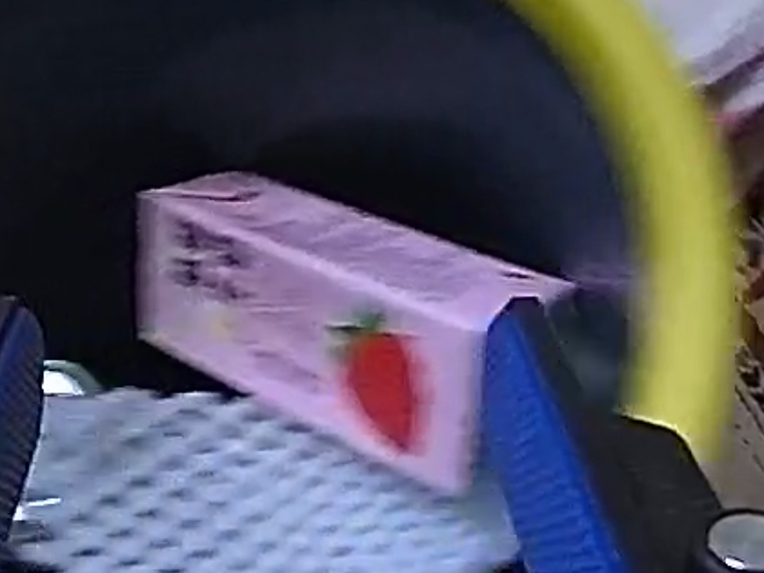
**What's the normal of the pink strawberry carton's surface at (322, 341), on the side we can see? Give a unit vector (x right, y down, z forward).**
x=-0.64, y=0.27, z=-0.72

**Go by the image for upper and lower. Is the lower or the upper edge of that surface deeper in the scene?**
Lower

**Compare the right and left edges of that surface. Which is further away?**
Left

